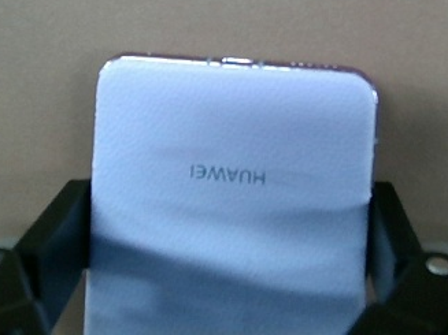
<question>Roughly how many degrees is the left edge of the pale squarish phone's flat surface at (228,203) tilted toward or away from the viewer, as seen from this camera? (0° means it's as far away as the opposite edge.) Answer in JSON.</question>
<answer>{"direction": "away", "degrees": 7}</answer>
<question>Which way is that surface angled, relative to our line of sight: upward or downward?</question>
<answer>down</answer>
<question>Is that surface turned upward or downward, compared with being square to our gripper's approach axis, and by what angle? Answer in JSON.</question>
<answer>{"direction": "up", "degrees": 7}</answer>
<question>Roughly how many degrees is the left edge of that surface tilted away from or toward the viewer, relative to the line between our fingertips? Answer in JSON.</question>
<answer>{"direction": "away", "degrees": 3}</answer>
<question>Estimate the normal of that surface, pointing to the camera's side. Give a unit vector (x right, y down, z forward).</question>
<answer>[-0.12, 0.28, -0.95]</answer>
